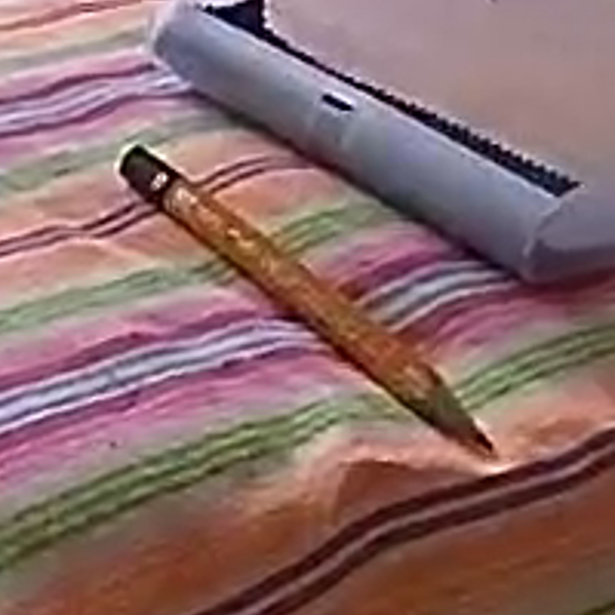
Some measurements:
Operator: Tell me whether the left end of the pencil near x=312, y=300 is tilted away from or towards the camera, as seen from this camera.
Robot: Away from the camera.
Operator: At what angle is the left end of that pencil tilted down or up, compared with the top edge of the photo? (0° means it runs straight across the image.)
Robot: 38 degrees up.
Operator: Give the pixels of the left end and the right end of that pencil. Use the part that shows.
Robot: x=122, y=159 and x=495, y=450
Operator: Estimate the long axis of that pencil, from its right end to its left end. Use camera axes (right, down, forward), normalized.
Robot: [-0.61, -0.42, 0.67]
